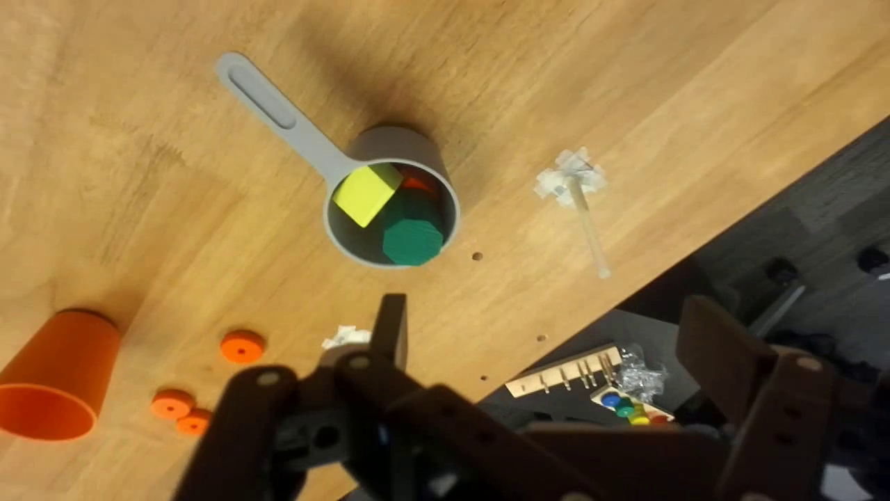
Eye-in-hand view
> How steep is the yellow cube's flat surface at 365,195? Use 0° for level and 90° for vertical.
15 degrees.
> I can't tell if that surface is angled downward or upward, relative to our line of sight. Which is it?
Down.
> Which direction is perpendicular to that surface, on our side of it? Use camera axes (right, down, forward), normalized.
(-0.05, 0.47, -0.88)
